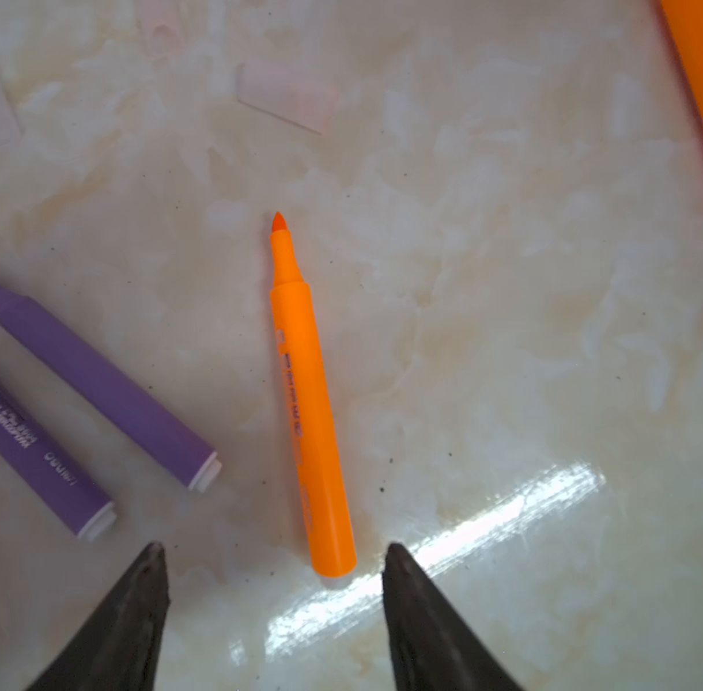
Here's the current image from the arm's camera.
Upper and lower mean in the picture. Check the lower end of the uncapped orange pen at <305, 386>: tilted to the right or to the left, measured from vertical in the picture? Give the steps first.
Ends: lower <336, 578>; upper <276, 212>
Result: To the right.
